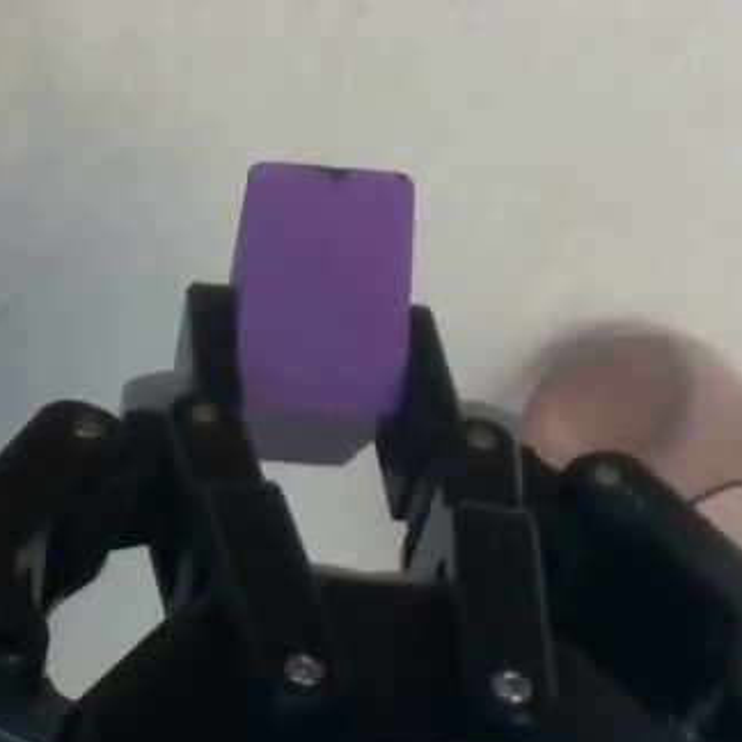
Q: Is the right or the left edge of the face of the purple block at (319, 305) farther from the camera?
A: right
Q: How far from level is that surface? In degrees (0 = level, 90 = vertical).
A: 50°
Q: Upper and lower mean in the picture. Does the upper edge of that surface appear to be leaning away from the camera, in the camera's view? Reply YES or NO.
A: YES
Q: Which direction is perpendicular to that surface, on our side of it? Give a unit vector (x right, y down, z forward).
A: (0.19, -0.41, -0.89)
